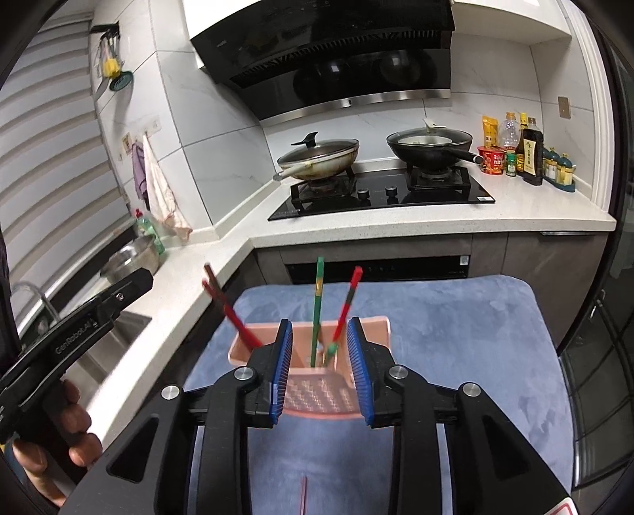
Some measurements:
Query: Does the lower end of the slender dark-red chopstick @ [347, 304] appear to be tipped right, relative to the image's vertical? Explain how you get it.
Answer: Ends: lower [334, 341]; upper [359, 266]
Result: no
